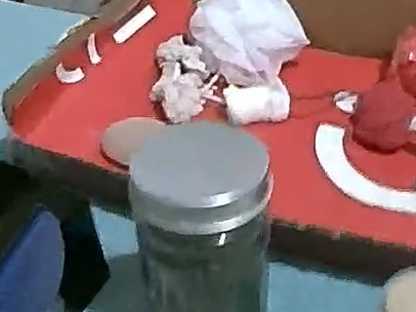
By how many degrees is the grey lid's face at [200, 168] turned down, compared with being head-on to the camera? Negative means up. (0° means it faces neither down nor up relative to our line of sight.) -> -53
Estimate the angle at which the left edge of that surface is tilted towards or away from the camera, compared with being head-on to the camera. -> 5° away from the camera
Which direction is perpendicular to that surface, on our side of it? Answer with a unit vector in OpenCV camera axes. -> (-0.04, -0.80, -0.59)
